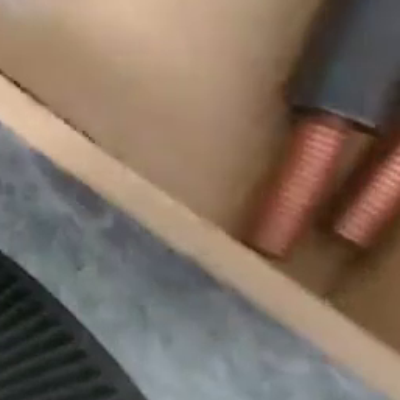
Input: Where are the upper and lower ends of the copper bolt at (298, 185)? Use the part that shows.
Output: (331, 115) and (267, 254)
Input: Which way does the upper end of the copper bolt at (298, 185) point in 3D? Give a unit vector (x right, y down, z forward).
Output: [0.40, -0.91, 0.08]
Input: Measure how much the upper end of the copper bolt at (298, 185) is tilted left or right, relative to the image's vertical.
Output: right by 25°
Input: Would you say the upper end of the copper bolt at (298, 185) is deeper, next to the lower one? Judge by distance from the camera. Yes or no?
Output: yes
